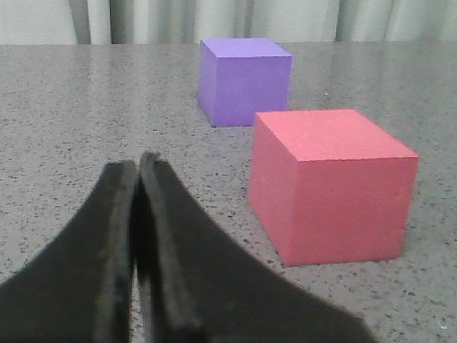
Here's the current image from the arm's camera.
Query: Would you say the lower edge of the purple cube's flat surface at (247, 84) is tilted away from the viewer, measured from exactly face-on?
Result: yes
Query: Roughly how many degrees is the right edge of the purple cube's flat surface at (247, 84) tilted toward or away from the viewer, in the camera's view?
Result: away by 17°
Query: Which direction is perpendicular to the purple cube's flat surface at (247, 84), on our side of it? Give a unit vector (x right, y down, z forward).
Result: (0.24, 0.50, -0.83)
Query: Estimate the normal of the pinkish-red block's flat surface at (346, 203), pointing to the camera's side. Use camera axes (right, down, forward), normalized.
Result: (0.24, 0.48, -0.84)
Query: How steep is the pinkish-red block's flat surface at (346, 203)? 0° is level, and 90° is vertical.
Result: 90°
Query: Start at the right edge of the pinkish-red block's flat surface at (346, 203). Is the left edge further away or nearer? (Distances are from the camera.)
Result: nearer
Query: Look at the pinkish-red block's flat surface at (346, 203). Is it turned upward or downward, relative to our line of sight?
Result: down
